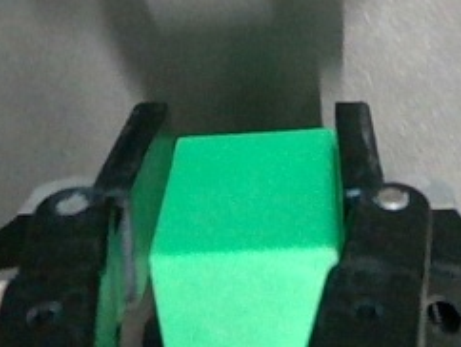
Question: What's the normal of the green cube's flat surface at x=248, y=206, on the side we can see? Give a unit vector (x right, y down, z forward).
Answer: x=-0.12, y=-0.72, z=-0.68

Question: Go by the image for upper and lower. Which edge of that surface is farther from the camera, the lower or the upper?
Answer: the upper edge

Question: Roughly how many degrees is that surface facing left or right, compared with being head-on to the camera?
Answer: 9 degrees left

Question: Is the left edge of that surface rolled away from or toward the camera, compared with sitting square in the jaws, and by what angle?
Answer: 3 degrees away from the camera

